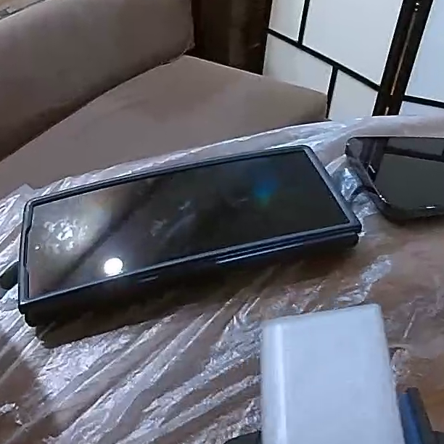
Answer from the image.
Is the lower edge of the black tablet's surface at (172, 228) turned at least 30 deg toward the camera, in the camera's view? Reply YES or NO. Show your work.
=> Normal (right, down, forward): x=-0.02, y=-0.72, z=-0.70
Result: YES
